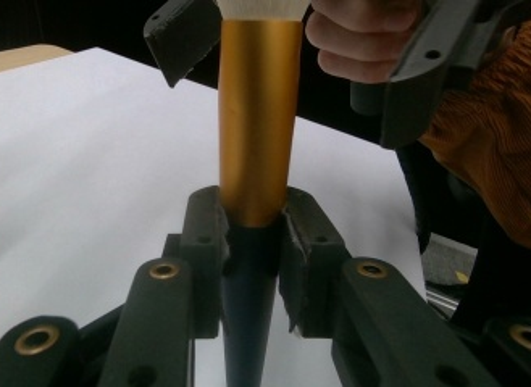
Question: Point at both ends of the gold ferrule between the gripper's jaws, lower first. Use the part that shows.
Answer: (254,227) and (266,19)

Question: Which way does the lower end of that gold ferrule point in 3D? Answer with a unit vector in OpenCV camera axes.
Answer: [-0.07, 0.91, 0.41]

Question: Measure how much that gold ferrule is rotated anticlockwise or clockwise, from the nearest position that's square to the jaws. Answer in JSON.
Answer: {"direction": "none", "degrees": 0}

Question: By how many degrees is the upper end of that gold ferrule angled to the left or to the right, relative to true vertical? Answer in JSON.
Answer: {"direction": "left", "degrees": 14}

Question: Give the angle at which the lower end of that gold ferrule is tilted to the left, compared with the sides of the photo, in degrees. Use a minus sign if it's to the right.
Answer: 4

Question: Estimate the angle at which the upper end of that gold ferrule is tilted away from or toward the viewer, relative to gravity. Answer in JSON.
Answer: {"direction": "away", "degrees": 9}

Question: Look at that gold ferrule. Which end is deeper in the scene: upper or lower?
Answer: lower

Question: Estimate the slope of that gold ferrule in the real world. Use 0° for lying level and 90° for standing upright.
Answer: 73 degrees

